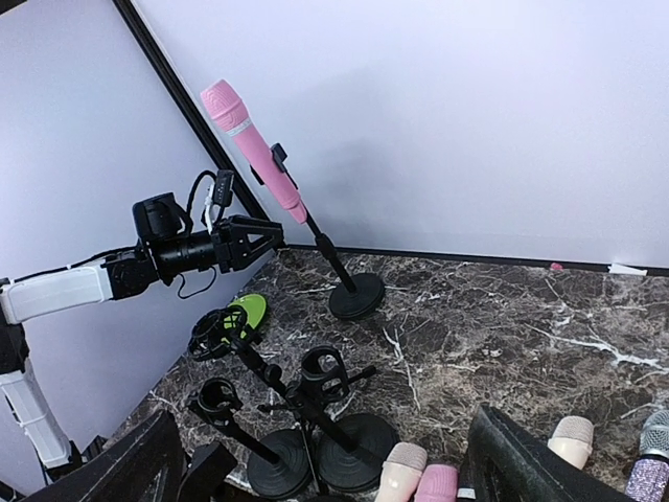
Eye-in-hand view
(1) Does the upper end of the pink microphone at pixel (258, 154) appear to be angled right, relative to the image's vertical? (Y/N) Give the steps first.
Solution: Ends: upper (210, 86); lower (305, 221)
Result: N
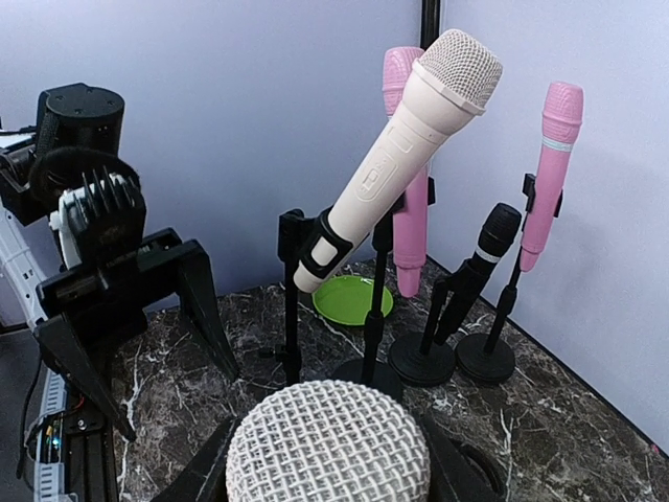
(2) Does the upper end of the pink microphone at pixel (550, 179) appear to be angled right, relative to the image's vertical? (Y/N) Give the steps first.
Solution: Ends: upper (568, 83); lower (523, 271)
Result: Y
